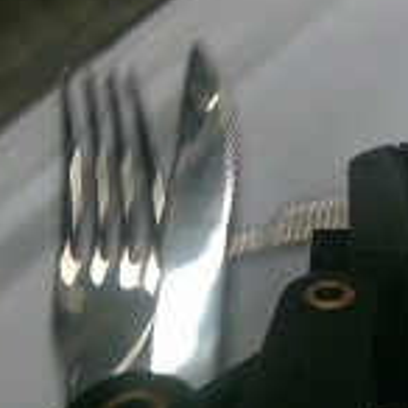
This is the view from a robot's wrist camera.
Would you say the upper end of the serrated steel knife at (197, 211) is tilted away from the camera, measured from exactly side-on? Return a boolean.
true

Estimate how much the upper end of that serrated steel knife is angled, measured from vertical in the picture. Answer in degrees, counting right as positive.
6

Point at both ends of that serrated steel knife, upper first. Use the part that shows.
(214, 47) and (181, 384)

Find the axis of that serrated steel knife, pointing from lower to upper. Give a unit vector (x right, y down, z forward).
x=0.08, y=-0.93, z=0.35

